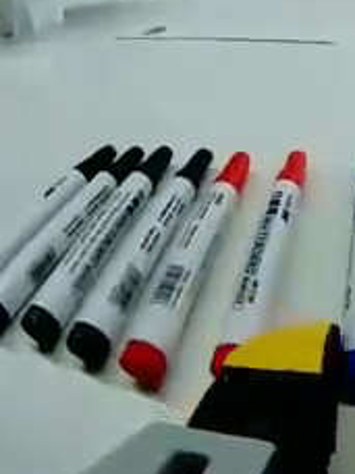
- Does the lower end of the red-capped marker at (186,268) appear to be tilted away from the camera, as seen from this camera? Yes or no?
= no
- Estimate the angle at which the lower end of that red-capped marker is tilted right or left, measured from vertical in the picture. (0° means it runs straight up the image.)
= left by 26°
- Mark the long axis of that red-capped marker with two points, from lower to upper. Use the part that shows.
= (133,383) and (245,153)
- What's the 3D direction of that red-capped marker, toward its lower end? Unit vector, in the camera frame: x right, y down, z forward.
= x=-0.37, y=0.63, z=-0.68
